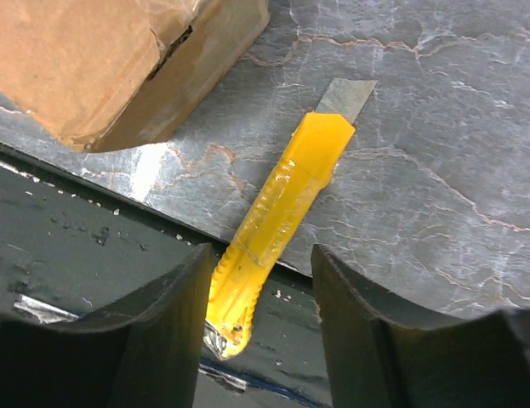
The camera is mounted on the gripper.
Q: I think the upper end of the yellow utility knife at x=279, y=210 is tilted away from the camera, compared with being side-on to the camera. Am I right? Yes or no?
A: no
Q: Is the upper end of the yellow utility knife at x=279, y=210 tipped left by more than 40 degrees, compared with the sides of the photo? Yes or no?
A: no
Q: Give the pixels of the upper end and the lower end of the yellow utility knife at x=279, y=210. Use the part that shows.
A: x=359, y=72 and x=200, y=347
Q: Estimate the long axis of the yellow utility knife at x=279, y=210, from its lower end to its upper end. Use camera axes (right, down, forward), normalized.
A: [0.49, -0.86, -0.15]
